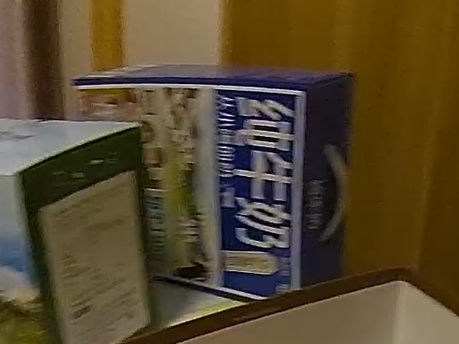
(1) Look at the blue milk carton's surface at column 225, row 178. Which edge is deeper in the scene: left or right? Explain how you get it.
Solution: Normal (right, down, forward): [-0.58, 0.25, -0.78]
Result: the left edge
